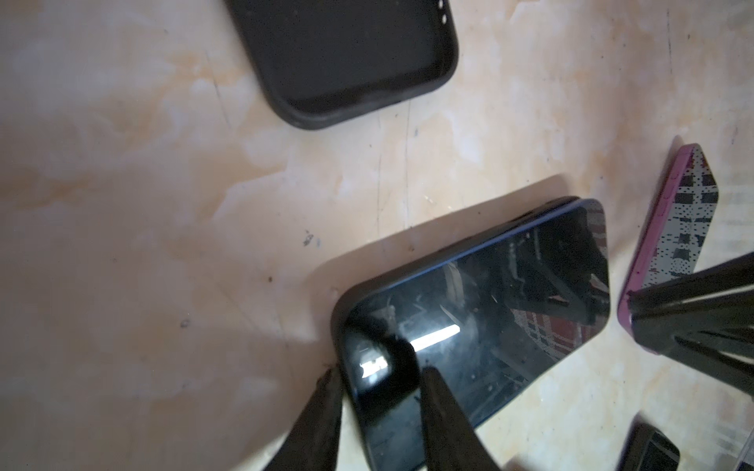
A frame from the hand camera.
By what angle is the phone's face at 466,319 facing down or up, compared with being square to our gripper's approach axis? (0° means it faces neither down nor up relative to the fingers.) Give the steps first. Normal (right, down, forward): [0.39, 0.08, -0.92]
Fingers: [0.01, -0.46, 0.89]
Result: 22 deg up
